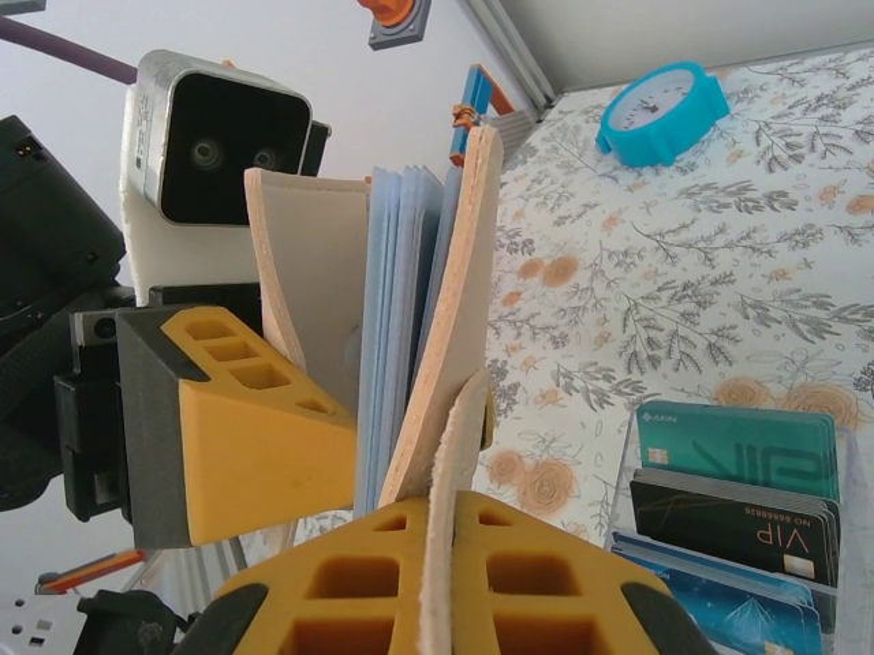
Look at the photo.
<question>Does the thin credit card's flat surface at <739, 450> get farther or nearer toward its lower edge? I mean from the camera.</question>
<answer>farther</answer>
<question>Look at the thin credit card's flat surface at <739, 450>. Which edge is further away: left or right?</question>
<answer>left</answer>
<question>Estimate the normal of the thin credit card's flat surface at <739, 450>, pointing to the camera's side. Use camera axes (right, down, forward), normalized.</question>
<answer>x=-0.73, y=0.13, z=-0.67</answer>
